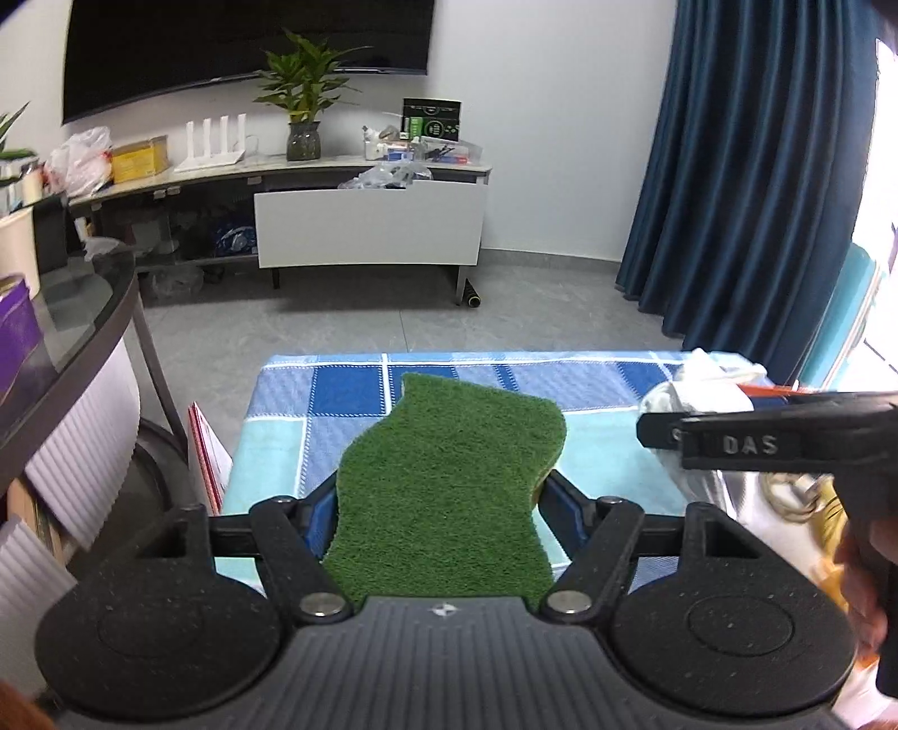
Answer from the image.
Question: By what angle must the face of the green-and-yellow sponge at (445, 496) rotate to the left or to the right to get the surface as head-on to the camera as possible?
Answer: turn it left by 2°

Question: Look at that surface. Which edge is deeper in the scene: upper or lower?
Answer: upper

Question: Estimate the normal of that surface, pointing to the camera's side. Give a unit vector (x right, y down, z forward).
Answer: x=0.03, y=-0.80, z=-0.60

